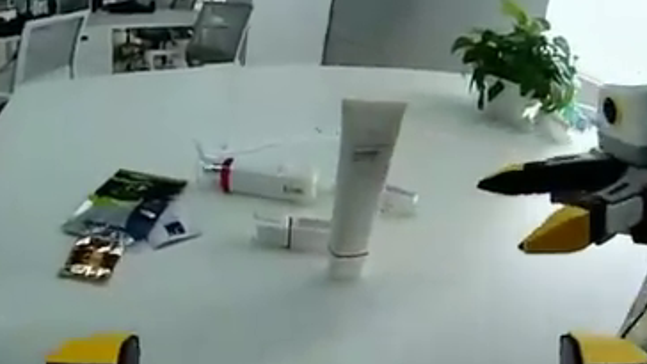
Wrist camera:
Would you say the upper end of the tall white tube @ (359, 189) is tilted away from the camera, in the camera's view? No
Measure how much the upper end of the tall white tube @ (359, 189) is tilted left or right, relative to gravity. 1 deg left
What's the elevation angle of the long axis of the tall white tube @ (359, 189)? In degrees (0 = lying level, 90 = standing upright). 88 deg
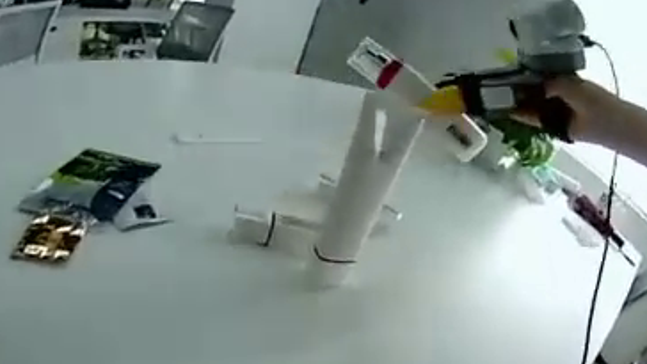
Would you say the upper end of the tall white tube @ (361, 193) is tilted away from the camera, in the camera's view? No
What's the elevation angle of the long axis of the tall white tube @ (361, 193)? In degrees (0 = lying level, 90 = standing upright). 88 deg
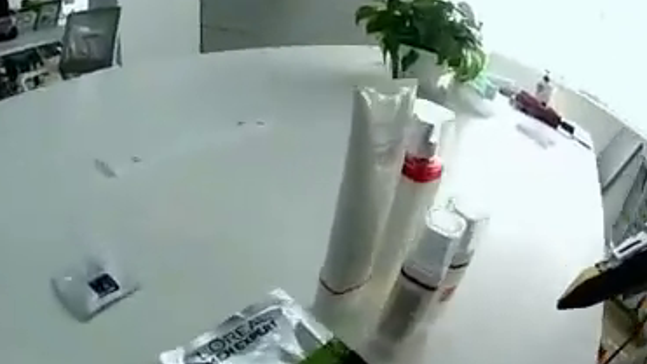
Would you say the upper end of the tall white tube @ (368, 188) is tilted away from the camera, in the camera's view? No
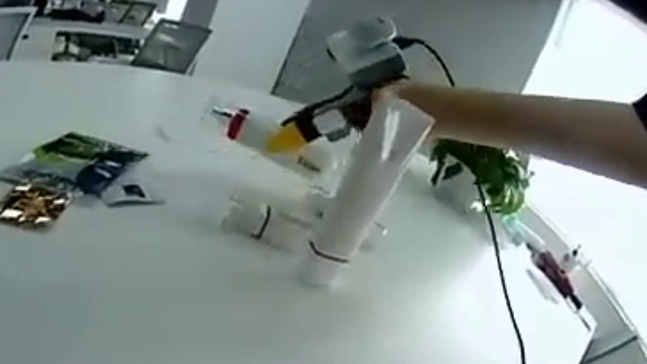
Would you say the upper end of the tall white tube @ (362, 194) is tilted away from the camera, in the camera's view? No
